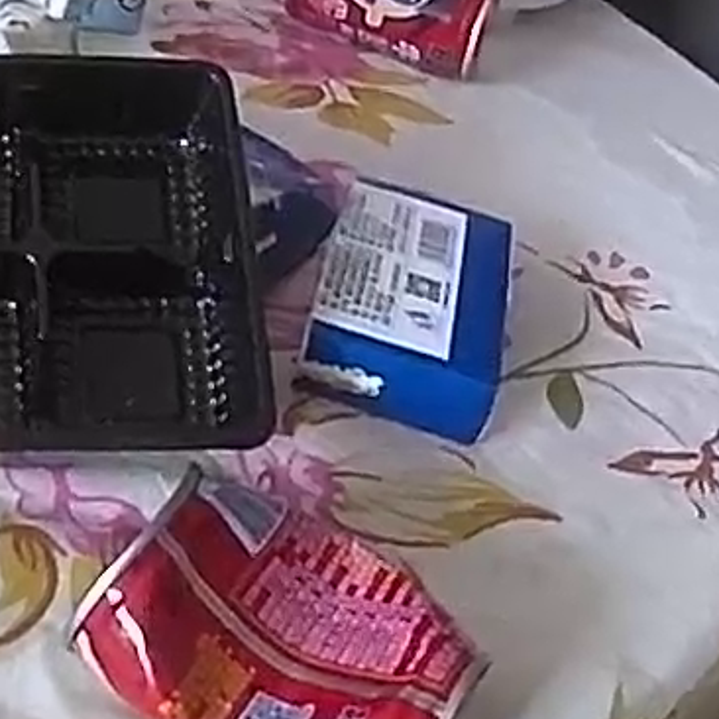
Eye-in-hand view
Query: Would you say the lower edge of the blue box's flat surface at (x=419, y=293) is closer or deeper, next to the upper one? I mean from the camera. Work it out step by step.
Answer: Normal (right, down, forward): (0.27, -0.73, -0.63)
Result: Closer
